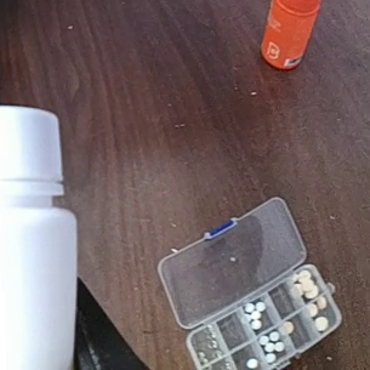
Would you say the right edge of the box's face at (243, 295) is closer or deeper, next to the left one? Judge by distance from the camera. deeper
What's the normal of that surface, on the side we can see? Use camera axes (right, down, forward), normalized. [0.09, -0.43, -0.90]
